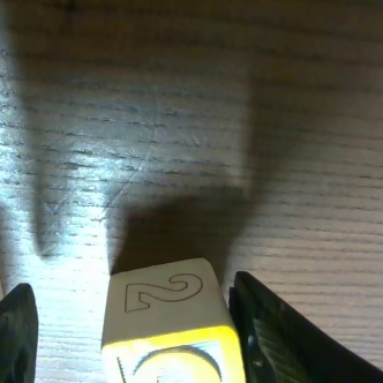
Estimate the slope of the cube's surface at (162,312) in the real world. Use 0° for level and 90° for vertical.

86°

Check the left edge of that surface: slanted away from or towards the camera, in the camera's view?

Away from the camera

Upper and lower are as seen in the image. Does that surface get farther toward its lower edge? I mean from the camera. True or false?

False

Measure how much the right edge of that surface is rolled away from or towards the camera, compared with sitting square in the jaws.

13° towards the camera

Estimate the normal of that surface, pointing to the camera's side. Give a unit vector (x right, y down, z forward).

[-0.13, -0.82, -0.56]

